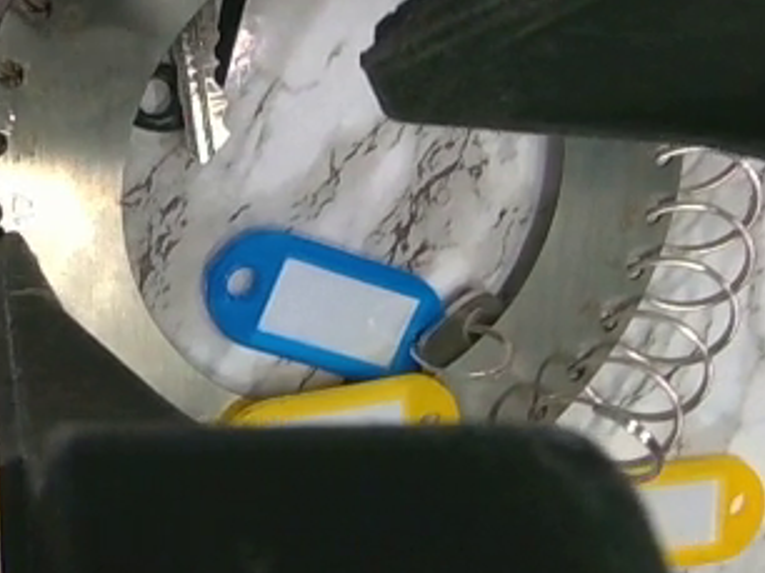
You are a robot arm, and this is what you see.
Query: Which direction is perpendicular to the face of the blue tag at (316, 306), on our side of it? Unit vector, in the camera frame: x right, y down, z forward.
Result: (0.48, 0.29, -0.83)
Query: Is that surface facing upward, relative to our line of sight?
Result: No
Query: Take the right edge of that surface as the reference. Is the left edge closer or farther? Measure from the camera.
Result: Closer
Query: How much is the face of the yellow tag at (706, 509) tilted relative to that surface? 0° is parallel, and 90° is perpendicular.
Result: 4 deg
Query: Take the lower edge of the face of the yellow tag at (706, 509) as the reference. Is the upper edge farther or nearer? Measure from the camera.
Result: Nearer
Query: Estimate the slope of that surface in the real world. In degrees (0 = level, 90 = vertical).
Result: 2 deg
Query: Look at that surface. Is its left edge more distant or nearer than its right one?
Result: Nearer
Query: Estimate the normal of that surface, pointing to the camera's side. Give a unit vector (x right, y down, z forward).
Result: (0.52, 0.23, -0.83)
